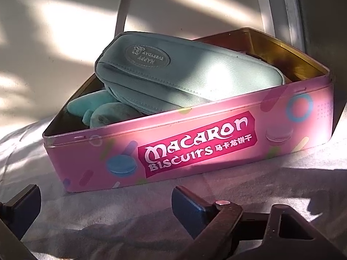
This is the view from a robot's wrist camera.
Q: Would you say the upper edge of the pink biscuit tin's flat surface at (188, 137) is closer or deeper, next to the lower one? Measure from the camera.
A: Closer
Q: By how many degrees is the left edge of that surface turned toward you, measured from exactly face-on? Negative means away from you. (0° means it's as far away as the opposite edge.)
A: 4
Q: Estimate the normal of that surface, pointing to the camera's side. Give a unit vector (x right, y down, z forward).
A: (0.01, 0.47, -0.88)
